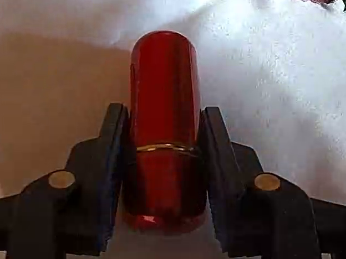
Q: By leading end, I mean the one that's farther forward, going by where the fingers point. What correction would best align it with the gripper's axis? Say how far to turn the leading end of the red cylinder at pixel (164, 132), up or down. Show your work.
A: Ends: upper (165, 31); lower (162, 232)
Axis, lower to upper (right, down, forward): x=0.00, y=-0.89, z=0.45
Fingers: x=-0.04, y=-0.54, z=0.84
Result: turn it down by 31 deg
